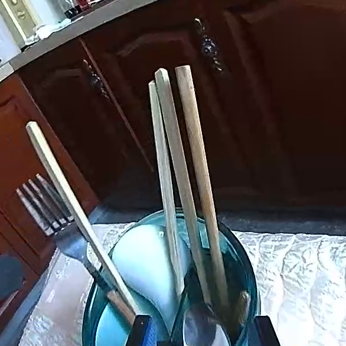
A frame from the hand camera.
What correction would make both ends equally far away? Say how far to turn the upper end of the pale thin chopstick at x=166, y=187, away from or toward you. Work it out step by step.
Ends: upper x=153, y=80; lower x=180, y=295
Axis, lower to upper (right, down, forward): x=-0.11, y=-0.96, z=-0.25
Result: Turn it away from me by 18°
